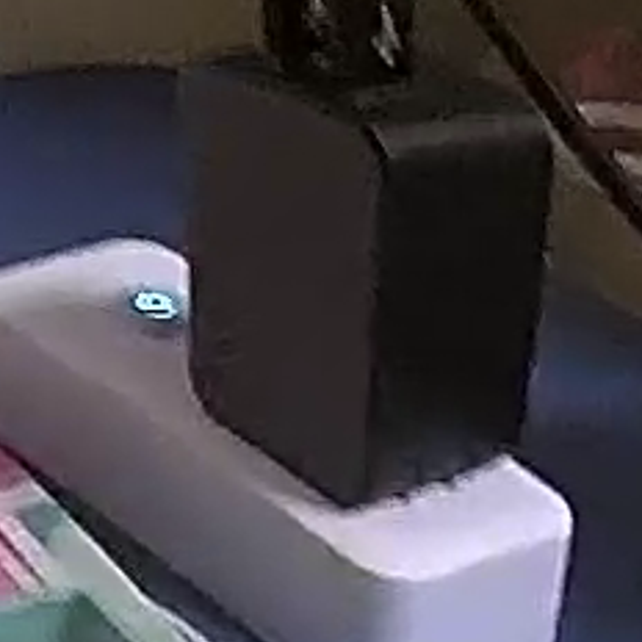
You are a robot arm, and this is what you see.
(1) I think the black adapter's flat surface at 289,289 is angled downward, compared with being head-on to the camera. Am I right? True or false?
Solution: true
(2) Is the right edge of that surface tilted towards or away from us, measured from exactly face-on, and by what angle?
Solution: 46 degrees towards us
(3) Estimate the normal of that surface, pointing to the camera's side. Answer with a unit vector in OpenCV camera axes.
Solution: (-0.69, 0.27, -0.67)
